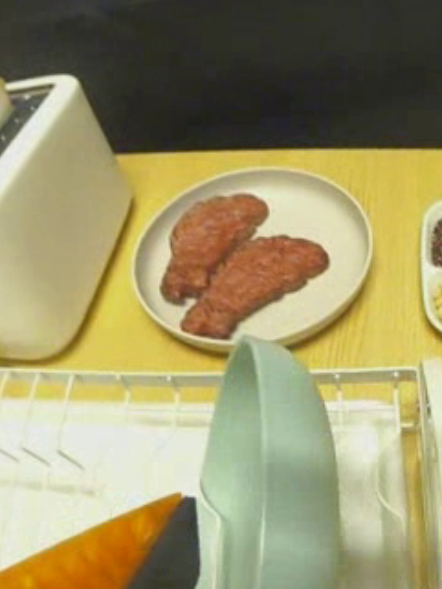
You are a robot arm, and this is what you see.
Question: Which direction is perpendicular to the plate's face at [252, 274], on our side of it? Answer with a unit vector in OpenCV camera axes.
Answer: (-0.21, -0.62, -0.76)

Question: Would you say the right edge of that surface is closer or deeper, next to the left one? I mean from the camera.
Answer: closer

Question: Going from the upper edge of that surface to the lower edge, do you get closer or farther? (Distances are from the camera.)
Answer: closer

